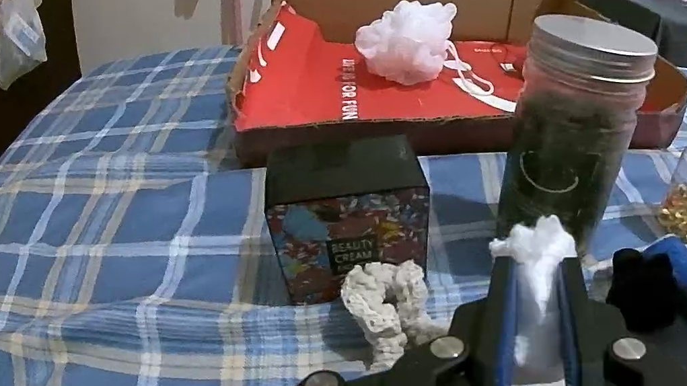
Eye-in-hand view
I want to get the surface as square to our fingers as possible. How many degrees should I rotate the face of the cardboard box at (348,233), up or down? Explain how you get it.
Normal (right, down, forward): x=0.10, y=0.60, z=-0.79
Fingers: x=0.42, y=-0.33, z=0.85
Result: Turn it 22 deg up.
